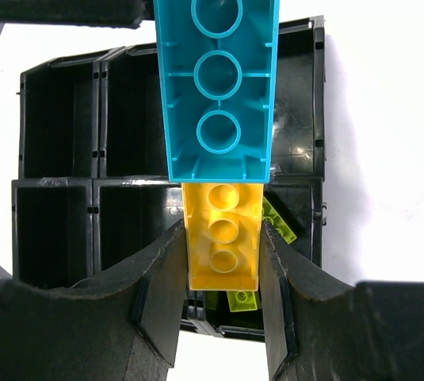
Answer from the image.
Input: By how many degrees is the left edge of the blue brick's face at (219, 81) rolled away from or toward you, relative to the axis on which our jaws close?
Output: 0 degrees.
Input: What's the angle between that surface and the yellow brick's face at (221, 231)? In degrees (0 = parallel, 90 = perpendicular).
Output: 6 degrees.
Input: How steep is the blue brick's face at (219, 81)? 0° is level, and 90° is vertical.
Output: 32 degrees.
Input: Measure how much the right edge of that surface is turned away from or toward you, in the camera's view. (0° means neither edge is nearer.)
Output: Toward by 3 degrees.
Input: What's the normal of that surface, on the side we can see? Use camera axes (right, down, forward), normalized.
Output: x=-0.07, y=0.45, z=-0.89
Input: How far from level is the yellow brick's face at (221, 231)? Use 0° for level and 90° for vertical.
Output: 28 degrees.
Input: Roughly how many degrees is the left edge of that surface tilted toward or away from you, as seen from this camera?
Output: Away by 1 degree.
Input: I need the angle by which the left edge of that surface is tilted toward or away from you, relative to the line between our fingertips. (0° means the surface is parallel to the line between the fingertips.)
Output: Toward by 3 degrees.
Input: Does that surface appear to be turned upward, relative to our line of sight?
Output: No.
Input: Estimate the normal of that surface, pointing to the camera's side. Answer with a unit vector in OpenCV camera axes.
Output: x=-0.04, y=0.36, z=-0.93
